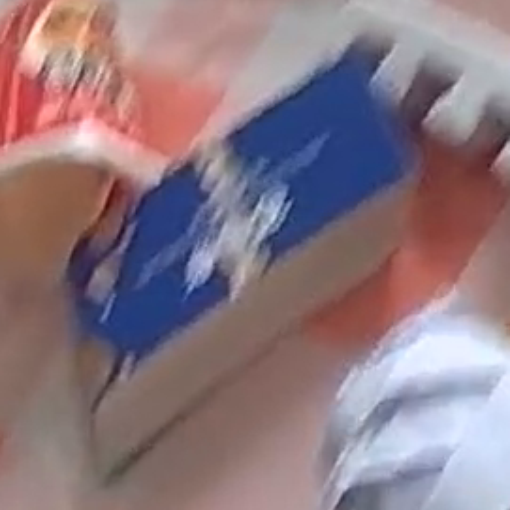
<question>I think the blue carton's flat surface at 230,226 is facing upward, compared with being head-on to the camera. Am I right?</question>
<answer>Yes.</answer>
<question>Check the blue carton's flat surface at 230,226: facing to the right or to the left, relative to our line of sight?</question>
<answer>To the left.</answer>
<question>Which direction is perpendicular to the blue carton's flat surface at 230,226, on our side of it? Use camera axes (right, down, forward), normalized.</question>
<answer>[-0.52, -0.57, -0.64]</answer>
